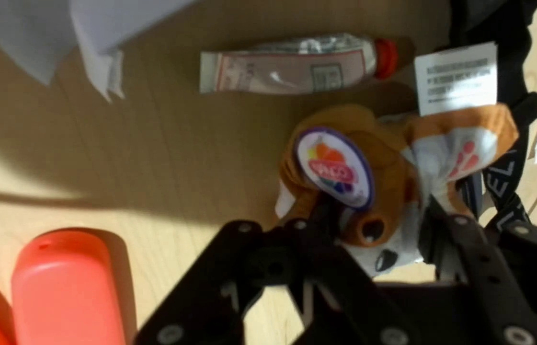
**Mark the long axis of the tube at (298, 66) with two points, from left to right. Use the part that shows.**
(197, 78) and (399, 54)

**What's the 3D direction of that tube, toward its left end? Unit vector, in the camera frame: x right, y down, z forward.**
[-0.95, 0.21, -0.22]

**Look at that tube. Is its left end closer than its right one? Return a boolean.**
True

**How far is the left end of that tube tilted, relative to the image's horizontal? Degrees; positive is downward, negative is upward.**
7

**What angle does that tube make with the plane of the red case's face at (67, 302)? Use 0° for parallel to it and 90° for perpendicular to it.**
1 deg

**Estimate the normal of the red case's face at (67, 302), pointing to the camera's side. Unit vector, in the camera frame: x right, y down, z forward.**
[0.31, 0.51, -0.80]

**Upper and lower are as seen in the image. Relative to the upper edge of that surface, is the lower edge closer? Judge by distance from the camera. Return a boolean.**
False

